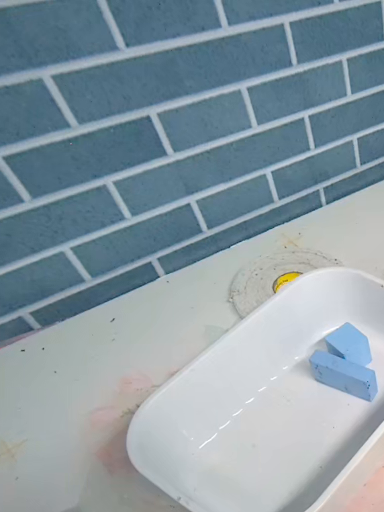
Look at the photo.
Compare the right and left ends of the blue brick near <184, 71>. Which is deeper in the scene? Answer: the right end
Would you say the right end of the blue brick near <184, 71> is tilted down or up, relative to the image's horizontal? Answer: up
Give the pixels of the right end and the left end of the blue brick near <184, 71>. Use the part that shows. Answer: <288, 41> and <68, 104>
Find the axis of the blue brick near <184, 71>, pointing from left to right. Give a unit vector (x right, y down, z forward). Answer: (0.85, -0.50, 0.17)
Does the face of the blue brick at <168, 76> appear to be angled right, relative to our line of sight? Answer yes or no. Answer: yes
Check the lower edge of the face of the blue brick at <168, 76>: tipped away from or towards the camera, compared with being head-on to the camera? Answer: away
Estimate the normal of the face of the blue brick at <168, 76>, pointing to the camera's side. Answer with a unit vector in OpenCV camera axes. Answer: (0.42, 0.44, -0.80)
